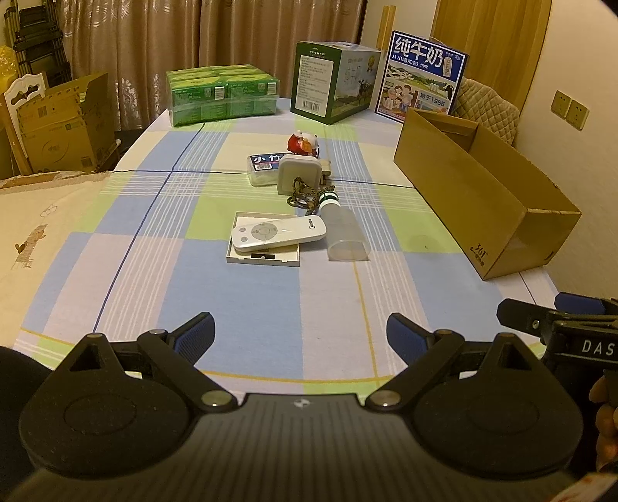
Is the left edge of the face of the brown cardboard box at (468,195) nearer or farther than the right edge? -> Farther.
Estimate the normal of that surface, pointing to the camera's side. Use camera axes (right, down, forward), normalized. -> [-0.97, 0.09, -0.21]
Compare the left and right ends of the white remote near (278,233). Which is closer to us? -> The left end.
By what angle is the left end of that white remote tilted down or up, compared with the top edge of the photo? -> Down by 10 degrees.
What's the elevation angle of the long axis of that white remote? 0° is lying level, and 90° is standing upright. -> 5 degrees.
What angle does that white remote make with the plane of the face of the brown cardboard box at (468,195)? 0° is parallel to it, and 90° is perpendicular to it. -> 84 degrees.
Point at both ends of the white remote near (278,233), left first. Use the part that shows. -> (232,242) and (325,225)
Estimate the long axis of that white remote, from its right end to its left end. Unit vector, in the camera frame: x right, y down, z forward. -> [-0.95, 0.18, -0.24]
